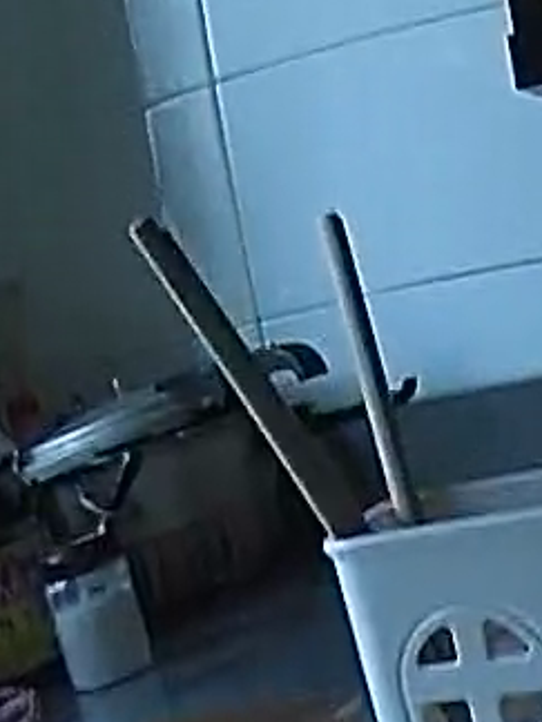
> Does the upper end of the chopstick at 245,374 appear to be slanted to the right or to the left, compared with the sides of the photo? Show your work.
Ends: upper 136,217; lower 355,534
Result: Left.
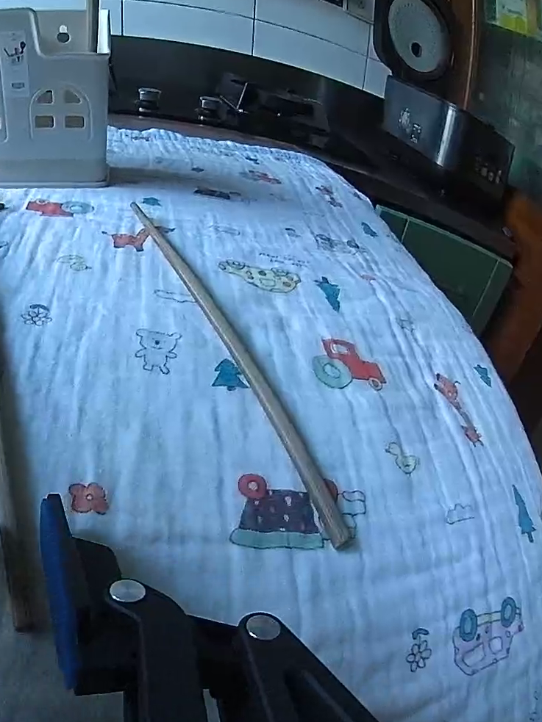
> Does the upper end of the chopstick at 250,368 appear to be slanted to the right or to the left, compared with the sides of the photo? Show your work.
Ends: upper 130,204; lower 342,547
Result: Left.
